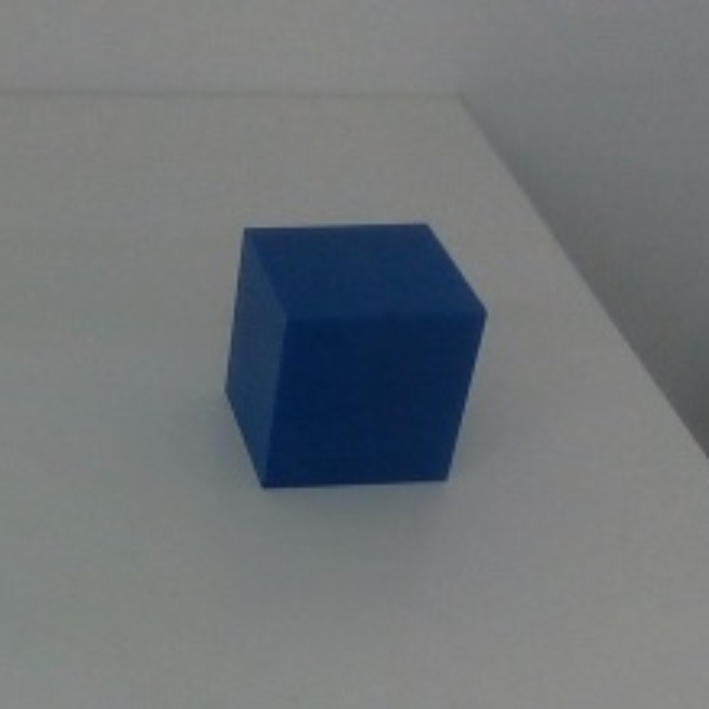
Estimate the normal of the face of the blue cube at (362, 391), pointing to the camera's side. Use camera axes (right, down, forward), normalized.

(0.24, 0.56, -0.80)

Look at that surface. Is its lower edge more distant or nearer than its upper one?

More distant.

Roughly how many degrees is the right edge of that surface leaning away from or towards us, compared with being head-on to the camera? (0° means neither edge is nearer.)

17° away.

